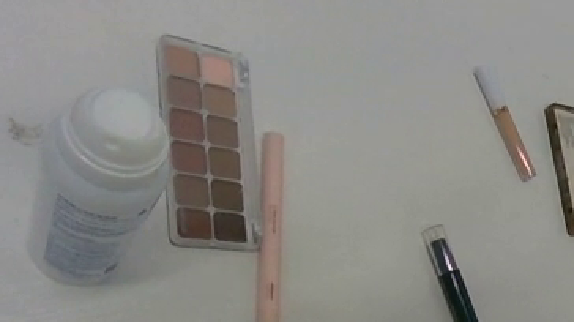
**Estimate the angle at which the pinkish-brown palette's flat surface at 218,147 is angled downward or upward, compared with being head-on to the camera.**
up by 27°

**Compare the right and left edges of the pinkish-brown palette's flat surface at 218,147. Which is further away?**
right

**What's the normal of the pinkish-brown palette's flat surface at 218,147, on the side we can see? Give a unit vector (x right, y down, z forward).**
(0.38, -0.42, -0.82)

